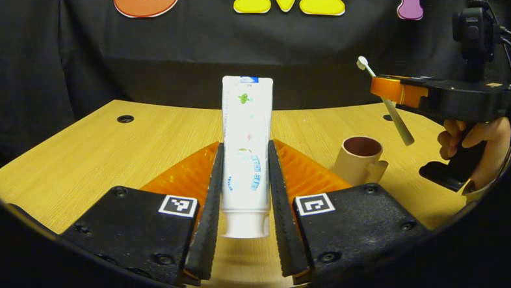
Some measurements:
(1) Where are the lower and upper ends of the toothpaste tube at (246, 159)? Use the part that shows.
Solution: (244, 239) and (247, 76)
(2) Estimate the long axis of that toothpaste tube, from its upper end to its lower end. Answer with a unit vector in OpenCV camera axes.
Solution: (0.00, 1.00, -0.08)
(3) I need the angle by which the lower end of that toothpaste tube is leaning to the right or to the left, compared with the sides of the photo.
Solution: left by 1°
